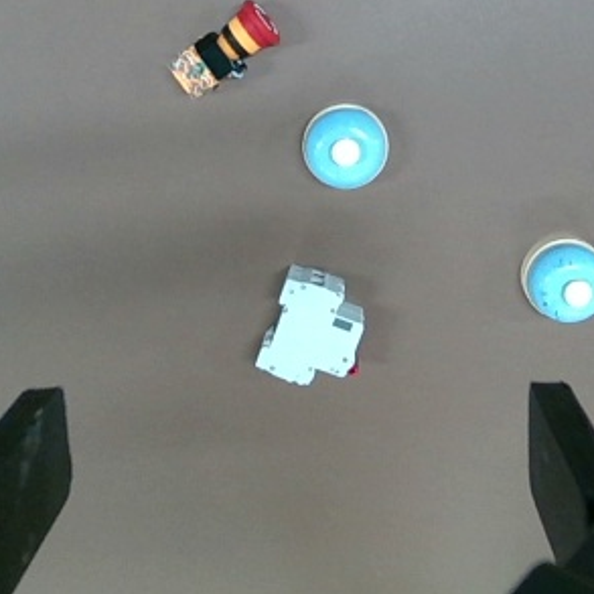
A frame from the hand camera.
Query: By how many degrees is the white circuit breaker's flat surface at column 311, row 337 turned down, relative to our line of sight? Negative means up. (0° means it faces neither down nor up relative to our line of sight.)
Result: 21
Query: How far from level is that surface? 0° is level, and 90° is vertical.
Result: 3 degrees
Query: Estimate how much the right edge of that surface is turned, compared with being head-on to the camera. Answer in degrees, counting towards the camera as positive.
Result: 4
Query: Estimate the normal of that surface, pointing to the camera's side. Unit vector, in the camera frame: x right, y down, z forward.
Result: [-0.08, 0.31, -0.95]
